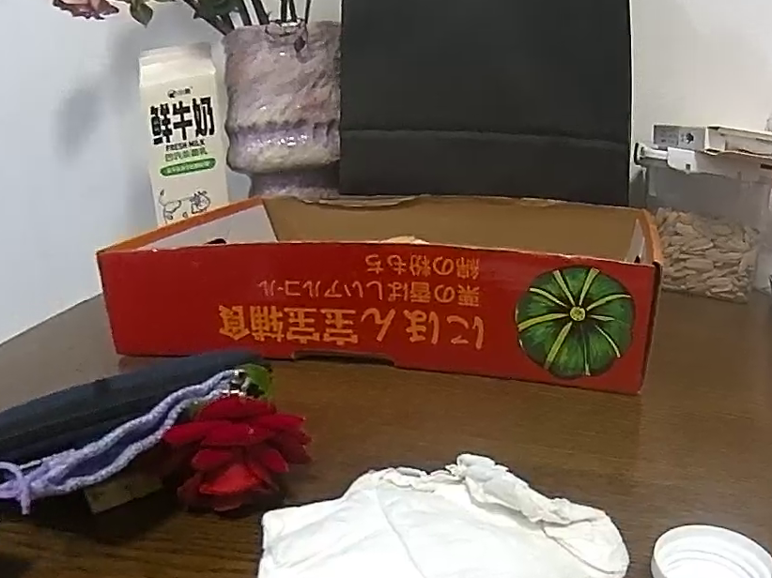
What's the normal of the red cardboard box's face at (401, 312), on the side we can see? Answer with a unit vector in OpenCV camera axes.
x=-0.31, y=0.29, z=-0.91
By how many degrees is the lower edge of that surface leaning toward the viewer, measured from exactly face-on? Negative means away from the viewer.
-19
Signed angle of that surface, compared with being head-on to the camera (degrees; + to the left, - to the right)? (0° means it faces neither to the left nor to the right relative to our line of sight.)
18
